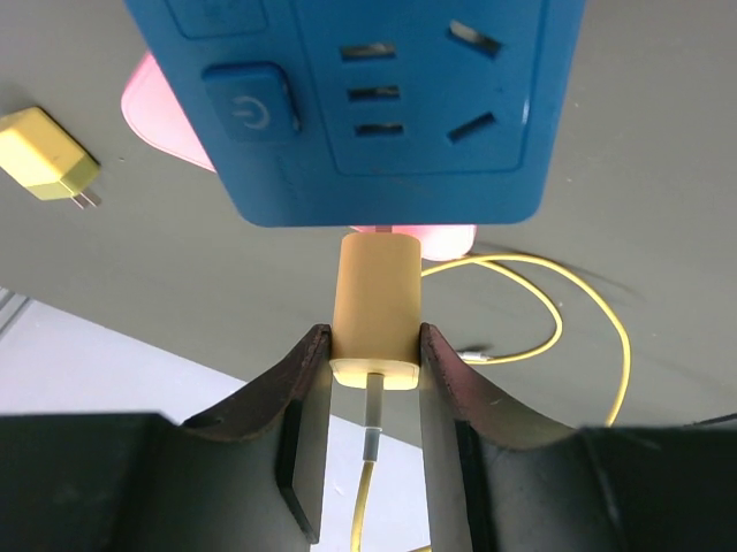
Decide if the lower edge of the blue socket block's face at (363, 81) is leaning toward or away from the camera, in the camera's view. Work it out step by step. Normal (right, down, forward): (-0.12, 0.81, -0.58)
Result: Away.
